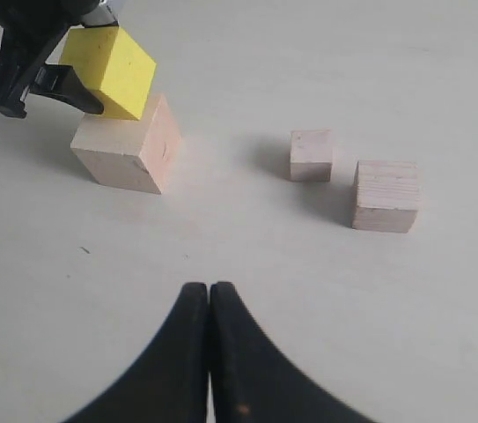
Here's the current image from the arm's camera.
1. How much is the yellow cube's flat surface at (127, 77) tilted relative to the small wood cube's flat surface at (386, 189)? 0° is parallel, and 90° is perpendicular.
88 degrees
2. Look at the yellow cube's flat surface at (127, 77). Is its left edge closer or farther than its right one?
closer
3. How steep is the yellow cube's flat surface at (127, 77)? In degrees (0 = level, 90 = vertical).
87 degrees
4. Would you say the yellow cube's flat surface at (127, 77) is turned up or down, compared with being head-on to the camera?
down
